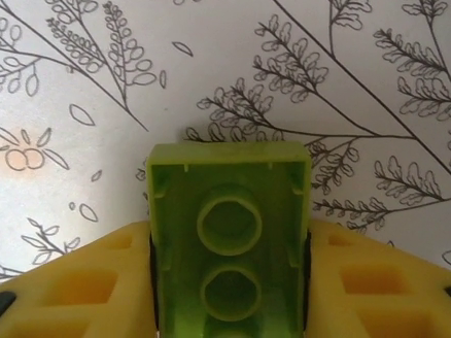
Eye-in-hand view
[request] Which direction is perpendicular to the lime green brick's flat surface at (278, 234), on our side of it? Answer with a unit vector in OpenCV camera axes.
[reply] [0.03, 0.34, -0.94]
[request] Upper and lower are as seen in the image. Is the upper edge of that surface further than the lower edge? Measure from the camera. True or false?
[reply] false
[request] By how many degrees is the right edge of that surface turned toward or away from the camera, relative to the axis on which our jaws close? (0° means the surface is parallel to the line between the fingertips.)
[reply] away from the camera by 1 deg
